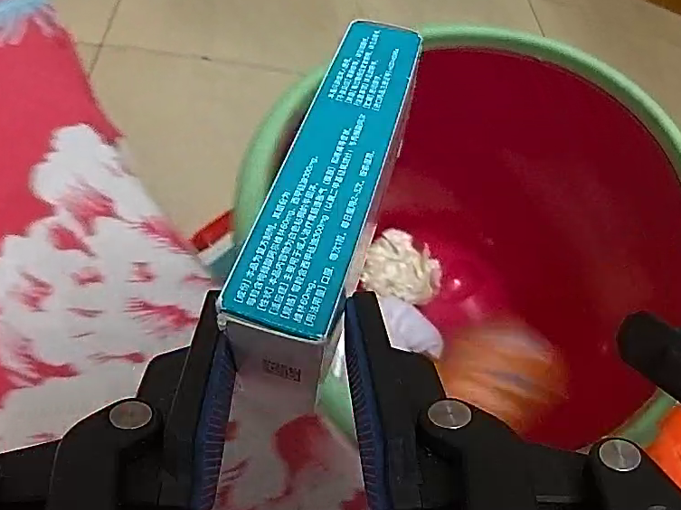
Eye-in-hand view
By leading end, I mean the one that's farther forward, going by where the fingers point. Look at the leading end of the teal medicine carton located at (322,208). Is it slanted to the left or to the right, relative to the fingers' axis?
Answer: Right
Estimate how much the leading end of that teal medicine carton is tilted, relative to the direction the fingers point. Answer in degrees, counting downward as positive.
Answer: -39
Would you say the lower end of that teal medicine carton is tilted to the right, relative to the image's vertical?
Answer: No
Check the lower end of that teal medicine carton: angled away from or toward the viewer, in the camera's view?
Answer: Toward
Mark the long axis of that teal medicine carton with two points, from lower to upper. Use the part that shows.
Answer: (251,392) and (389,23)
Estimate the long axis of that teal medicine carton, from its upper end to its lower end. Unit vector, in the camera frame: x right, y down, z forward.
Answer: x=-0.28, y=0.85, z=-0.45
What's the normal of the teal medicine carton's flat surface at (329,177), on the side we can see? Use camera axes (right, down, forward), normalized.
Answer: x=0.07, y=-0.48, z=-0.87
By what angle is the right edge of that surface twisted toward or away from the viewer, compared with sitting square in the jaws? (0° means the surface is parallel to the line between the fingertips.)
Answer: 0 degrees
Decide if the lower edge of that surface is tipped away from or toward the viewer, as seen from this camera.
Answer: Toward
